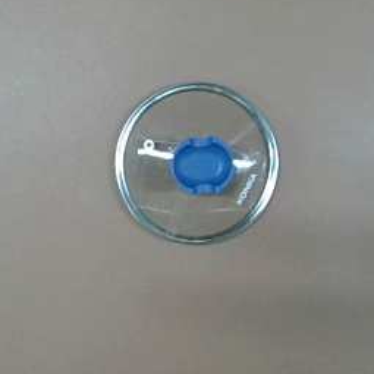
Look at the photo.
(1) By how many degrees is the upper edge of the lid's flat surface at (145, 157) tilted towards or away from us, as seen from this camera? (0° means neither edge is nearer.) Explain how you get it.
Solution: Normal (right, down, forward): (0.09, 0.05, -0.99)
Result: 0°
